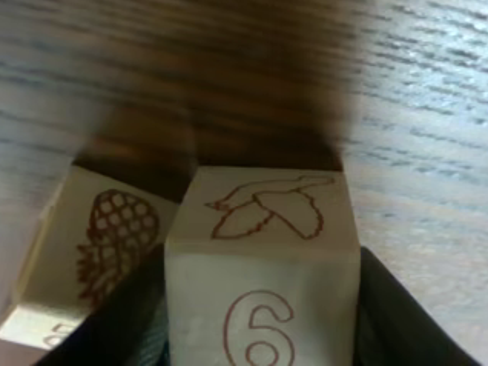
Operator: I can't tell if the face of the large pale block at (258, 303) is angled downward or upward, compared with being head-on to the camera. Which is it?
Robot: downward
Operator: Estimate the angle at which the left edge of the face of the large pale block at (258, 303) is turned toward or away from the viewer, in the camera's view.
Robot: 3 deg away from the viewer
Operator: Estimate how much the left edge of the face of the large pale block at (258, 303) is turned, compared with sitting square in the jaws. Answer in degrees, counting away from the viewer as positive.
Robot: 2
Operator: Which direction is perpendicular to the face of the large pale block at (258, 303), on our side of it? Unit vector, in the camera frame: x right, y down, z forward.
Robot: x=-0.07, y=0.44, z=-0.90
